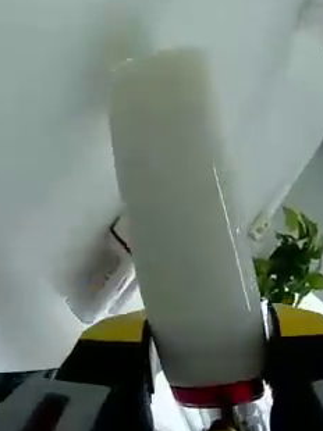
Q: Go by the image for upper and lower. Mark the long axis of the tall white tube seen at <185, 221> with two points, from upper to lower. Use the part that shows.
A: <156, 53> and <220, 386>
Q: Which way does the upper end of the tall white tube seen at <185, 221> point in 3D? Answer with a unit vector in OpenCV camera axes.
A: (-0.18, -0.98, 0.00)
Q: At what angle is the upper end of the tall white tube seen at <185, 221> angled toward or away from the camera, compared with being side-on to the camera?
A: Toward by 3 deg
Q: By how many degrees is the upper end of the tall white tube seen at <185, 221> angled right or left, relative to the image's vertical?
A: Left by 11 deg
